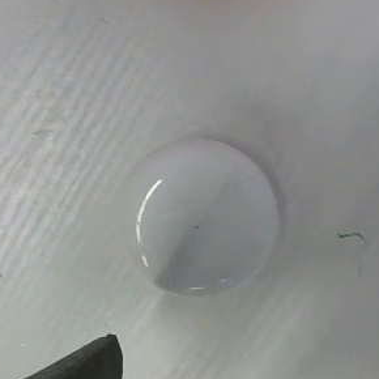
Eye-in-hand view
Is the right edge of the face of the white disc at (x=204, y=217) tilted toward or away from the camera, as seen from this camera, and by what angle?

toward by 3 degrees

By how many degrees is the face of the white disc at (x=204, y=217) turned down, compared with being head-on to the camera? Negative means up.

9

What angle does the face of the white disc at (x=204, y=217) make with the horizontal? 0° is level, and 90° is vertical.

0 degrees

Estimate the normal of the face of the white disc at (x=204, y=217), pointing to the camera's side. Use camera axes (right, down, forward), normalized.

(-0.08, 0.11, -0.99)

